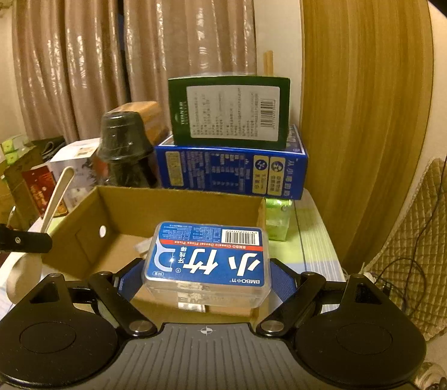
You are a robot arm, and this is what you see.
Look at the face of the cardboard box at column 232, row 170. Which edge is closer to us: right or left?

the right edge

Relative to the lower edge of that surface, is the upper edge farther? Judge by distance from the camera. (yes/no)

no

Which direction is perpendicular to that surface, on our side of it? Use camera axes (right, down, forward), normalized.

[-0.20, 0.53, -0.82]

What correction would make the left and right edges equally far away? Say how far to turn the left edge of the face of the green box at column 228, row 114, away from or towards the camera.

turn it 10 degrees towards the camera

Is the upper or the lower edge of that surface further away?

the lower edge

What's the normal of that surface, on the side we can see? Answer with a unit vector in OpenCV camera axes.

[-0.19, 0.53, -0.82]

